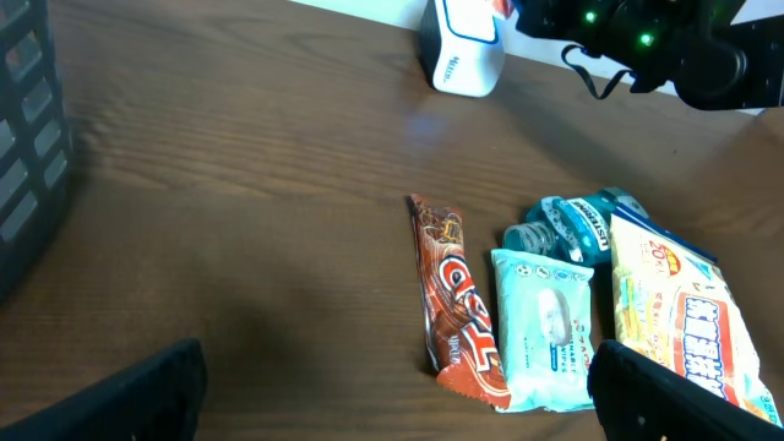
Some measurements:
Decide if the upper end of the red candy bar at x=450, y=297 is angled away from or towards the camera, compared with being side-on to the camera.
Away from the camera.
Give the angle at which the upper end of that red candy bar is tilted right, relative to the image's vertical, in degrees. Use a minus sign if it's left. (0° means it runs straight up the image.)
-14
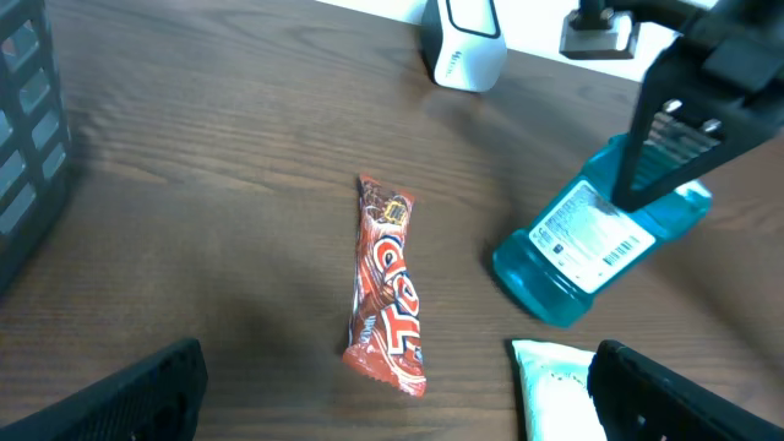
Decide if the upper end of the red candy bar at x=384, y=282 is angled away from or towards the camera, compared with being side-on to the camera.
Away from the camera.
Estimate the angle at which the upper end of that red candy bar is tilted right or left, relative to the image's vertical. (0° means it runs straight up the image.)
0 deg.
